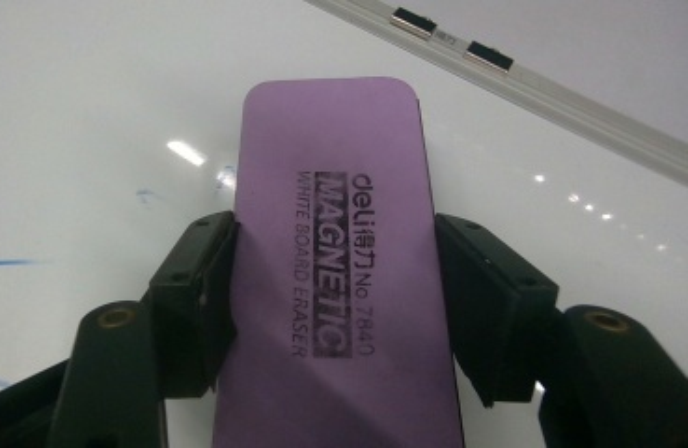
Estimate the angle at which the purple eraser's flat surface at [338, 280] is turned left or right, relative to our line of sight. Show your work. Normal (right, down, forward): (0.04, -0.37, -0.93)
Result: Right by 1°
